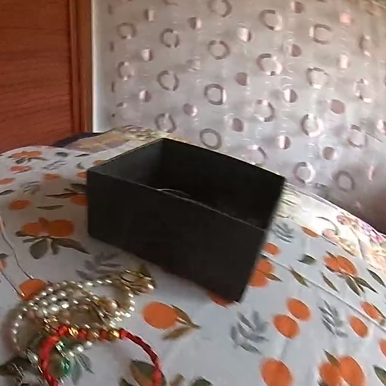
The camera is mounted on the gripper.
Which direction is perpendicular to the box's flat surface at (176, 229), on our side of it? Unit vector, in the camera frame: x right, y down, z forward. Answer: x=-0.37, y=0.33, z=-0.87
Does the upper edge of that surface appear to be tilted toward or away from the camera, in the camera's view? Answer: Toward.
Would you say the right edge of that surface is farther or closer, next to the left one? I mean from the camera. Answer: Closer.
